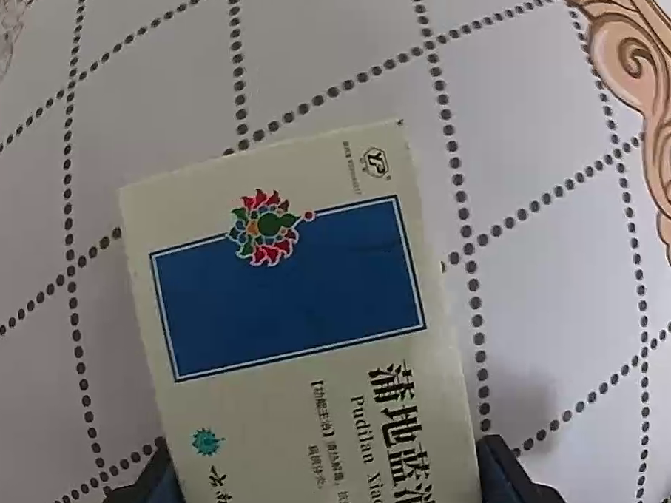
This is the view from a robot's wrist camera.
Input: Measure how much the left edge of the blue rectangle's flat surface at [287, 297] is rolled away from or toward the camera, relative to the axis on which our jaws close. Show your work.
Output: Normal (right, down, forward): [0.05, -0.08, -1.00]
Line between the fingertips: [1.00, 0.01, 0.02]
Result: 2° toward
